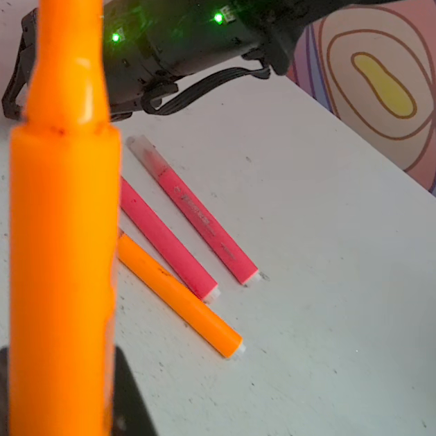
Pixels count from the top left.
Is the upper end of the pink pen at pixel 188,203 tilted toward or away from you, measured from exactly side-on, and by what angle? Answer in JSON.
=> {"direction": "away", "degrees": 12}
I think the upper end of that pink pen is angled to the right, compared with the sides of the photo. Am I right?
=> no
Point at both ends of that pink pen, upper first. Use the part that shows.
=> 131,135 and 252,280
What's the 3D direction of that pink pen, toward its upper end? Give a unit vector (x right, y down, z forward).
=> x=-0.65, y=-0.74, z=0.15
